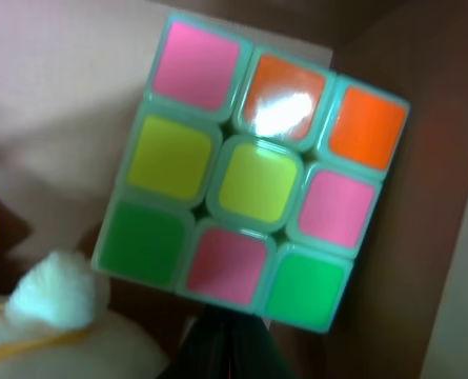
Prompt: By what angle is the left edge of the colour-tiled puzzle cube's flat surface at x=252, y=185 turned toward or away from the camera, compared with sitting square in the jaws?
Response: Toward by 5°

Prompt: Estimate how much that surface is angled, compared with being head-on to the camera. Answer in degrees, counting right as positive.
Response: 10

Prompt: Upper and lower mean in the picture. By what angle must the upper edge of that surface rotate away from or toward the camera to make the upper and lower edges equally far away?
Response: Turn it away from the camera by 7°

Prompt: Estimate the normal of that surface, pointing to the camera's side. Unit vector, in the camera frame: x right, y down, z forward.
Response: (0.11, 0.14, -0.98)

